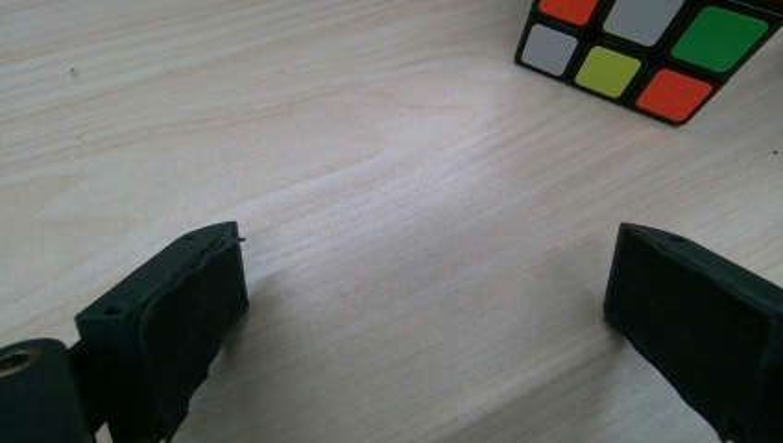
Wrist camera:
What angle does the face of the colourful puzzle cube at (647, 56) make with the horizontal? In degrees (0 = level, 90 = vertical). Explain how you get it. Normal (right, down, forward): (-0.51, 0.76, -0.41)
Up: (0.00, -0.45, -0.89)
Result: 88°
